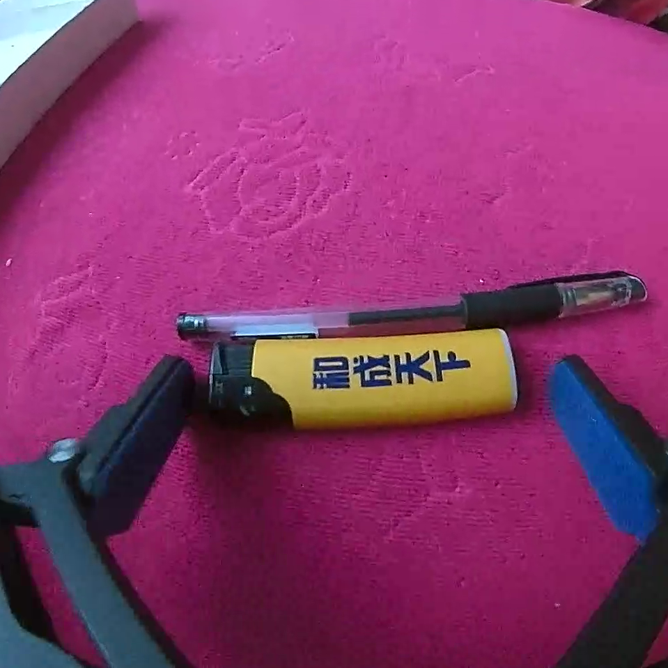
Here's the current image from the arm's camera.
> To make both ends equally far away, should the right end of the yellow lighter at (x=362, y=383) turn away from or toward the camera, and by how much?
0 deg
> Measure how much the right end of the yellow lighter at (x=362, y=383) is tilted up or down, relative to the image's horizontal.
Up by 1 deg
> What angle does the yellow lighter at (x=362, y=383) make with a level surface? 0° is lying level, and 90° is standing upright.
1 deg
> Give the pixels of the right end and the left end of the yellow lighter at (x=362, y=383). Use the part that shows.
(x=516, y=373) and (x=208, y=379)
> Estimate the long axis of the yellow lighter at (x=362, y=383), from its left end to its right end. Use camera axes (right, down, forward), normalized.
[1.00, -0.01, -0.06]
